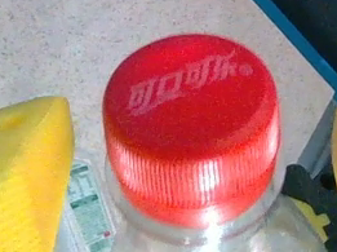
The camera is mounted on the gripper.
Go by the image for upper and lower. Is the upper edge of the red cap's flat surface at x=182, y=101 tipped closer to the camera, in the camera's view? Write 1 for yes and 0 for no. 0
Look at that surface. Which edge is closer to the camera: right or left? Right
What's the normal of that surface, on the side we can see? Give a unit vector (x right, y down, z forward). x=-0.13, y=-0.62, z=-0.78
